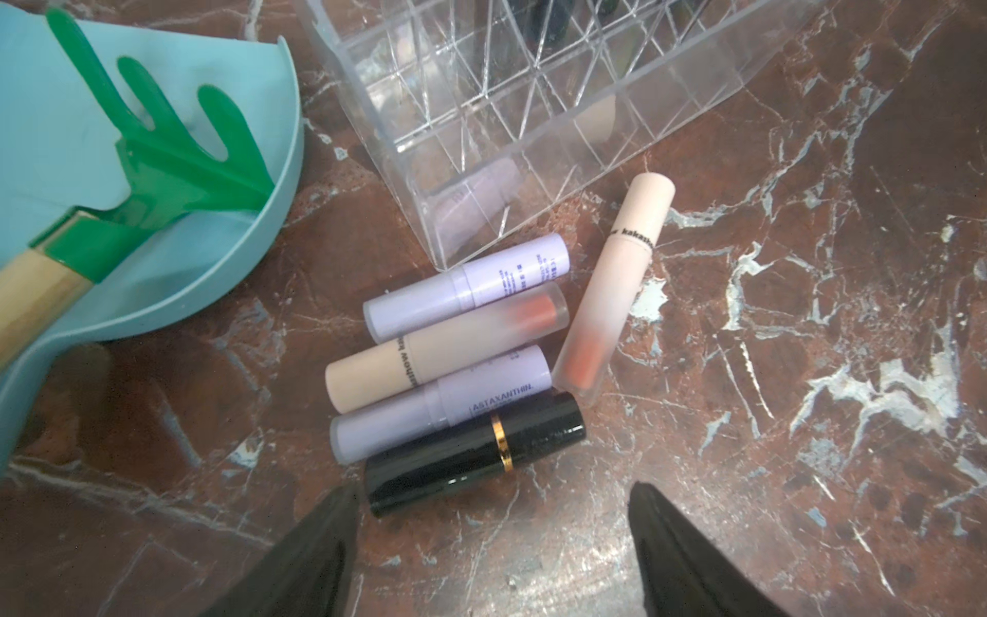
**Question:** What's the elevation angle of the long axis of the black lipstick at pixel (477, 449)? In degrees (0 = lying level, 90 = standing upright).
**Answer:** 2 deg

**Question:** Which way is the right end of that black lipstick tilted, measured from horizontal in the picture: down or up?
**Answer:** Up

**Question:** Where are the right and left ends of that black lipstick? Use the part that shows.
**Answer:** (580, 410) and (365, 492)

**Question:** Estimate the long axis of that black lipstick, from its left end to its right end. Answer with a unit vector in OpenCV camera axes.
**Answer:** (0.95, -0.30, 0.09)

